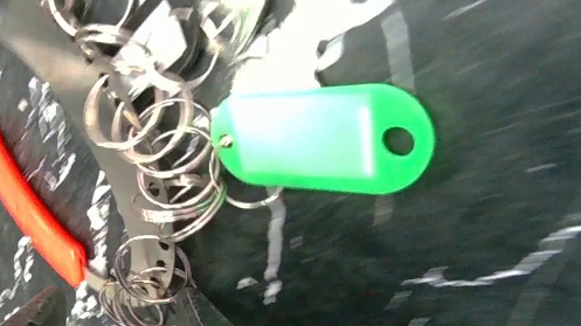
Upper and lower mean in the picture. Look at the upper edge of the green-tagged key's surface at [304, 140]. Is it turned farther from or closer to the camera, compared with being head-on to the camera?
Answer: Closer to the camera
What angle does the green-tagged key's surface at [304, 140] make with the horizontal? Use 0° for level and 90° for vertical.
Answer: 2 degrees
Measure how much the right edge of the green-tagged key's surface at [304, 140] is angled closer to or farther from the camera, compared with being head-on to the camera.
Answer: 29 degrees closer to the camera
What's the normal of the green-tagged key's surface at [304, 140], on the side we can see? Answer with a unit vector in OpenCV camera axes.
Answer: [-0.51, 0.16, -0.85]
